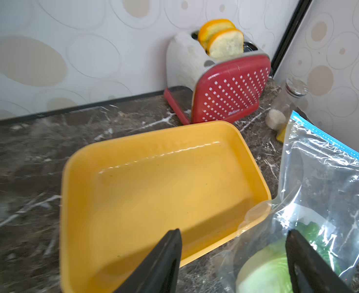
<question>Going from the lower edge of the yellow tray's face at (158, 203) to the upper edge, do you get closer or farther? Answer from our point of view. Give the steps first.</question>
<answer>Normal (right, down, forward): (0.01, -0.52, -0.85)
Result: farther</answer>
